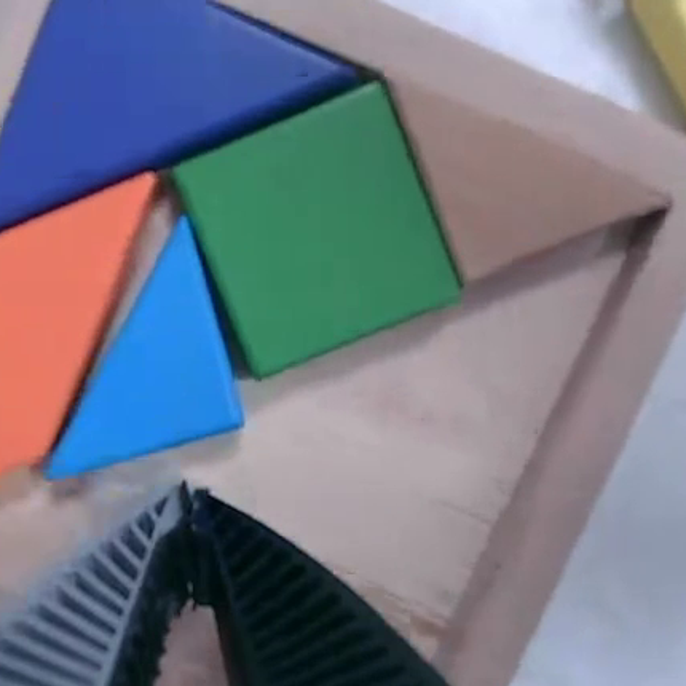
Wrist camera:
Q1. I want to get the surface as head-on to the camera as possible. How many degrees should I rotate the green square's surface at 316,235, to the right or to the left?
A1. Turn it 6 degrees left.

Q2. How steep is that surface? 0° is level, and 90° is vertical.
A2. 1 degree.

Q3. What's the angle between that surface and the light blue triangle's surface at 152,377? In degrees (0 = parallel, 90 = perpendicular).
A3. 4 degrees.

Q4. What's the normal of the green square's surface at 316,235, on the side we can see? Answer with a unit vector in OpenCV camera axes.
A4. x=0.14, y=0.00, z=-0.99

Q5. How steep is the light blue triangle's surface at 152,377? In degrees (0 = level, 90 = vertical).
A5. 3 degrees.

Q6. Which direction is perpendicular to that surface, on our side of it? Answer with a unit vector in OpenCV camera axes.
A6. x=0.07, y=-0.02, z=-1.00

